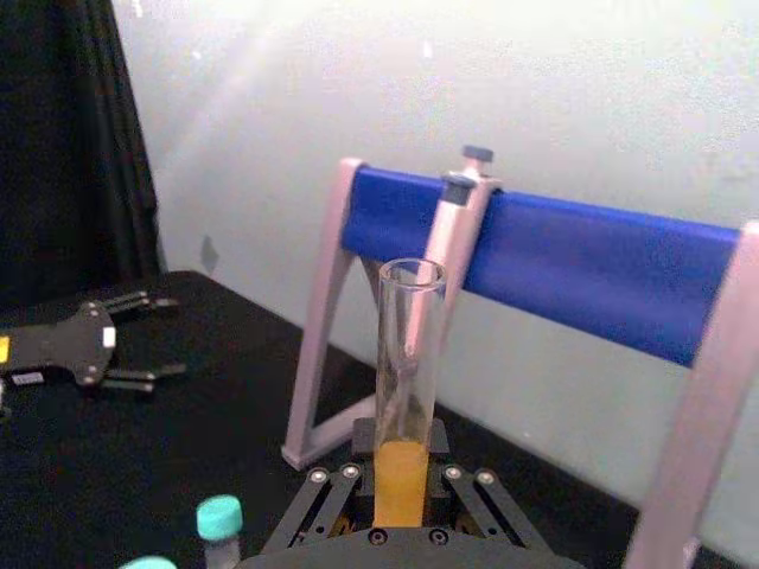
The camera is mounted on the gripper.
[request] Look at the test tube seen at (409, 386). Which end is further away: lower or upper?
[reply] lower
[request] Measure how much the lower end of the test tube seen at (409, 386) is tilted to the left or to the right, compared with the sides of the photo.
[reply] left by 5°
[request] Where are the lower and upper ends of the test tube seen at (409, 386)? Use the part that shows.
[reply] (395, 527) and (420, 259)
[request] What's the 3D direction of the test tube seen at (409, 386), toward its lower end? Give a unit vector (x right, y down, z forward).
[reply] (-0.05, 0.91, 0.41)
